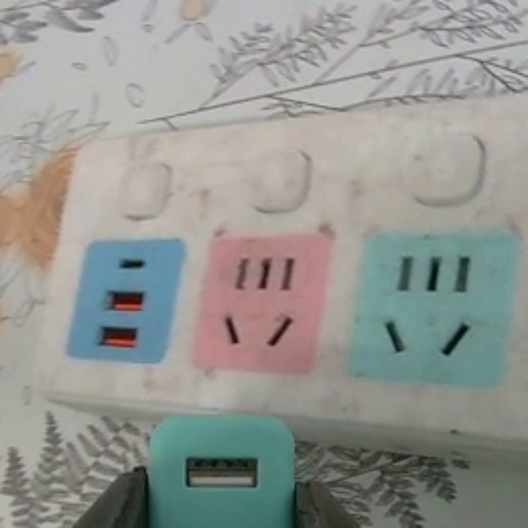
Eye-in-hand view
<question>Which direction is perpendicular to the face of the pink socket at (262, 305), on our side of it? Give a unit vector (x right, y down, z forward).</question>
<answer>(-0.47, -0.33, -0.82)</answer>
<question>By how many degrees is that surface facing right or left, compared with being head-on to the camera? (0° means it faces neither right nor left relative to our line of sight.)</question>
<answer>left by 30 deg</answer>
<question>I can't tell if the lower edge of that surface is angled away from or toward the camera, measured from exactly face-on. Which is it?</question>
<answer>toward the camera</answer>
